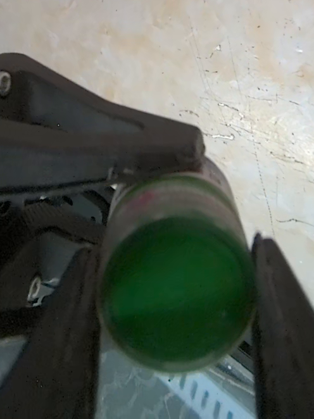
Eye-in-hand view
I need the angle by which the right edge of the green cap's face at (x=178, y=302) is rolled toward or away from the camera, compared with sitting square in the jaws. 2 degrees away.
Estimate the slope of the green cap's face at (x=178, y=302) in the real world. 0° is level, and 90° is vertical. 35 degrees.
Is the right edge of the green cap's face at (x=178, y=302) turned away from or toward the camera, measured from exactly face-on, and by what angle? 3 degrees away.
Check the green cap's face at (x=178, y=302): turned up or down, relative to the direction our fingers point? Up.
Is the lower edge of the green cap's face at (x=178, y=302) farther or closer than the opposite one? Farther.
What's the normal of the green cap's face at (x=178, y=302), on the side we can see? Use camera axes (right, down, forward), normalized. [0.00, 0.46, -0.89]
